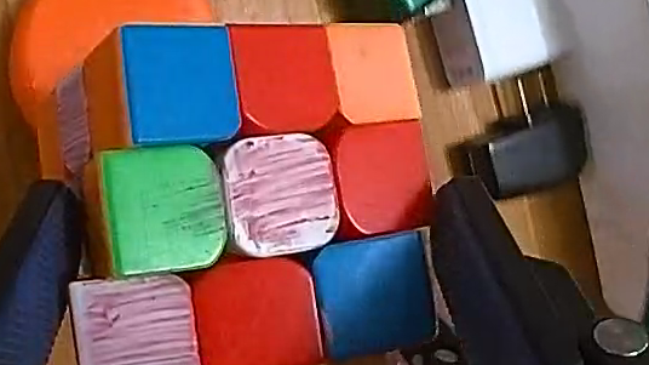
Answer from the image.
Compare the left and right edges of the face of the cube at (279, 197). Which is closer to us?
The left edge

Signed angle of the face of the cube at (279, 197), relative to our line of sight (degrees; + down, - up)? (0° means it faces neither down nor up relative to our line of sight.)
-8

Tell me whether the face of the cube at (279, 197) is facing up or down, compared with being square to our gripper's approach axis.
Up

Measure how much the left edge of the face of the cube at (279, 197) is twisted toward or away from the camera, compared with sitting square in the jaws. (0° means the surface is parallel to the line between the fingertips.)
15° toward the camera

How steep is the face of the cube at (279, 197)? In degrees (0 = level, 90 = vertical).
10°

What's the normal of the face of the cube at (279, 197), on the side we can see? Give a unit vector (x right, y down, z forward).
[0.36, -0.15, -0.92]

